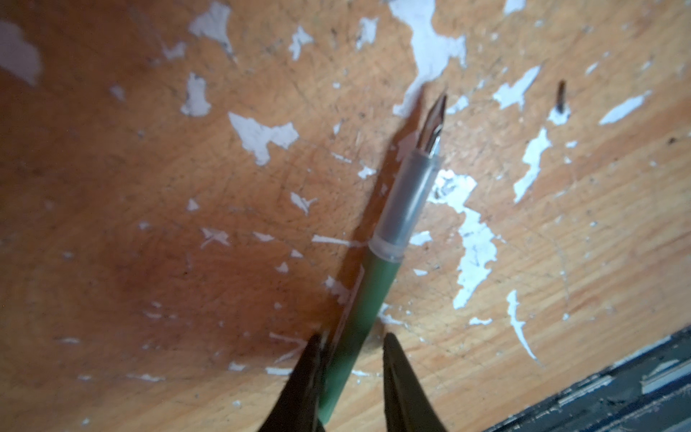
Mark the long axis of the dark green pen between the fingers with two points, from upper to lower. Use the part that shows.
x=451, y=94 and x=316, y=419

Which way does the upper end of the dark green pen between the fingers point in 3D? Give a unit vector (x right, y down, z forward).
(0.33, -0.89, -0.33)

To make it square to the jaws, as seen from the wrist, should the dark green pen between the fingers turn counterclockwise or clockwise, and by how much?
turn it counterclockwise by 20 deg

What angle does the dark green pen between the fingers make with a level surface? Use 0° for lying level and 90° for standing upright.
2 deg

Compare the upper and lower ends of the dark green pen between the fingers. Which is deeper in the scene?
the lower end

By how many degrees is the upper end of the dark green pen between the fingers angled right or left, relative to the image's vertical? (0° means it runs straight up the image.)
right by 22 deg

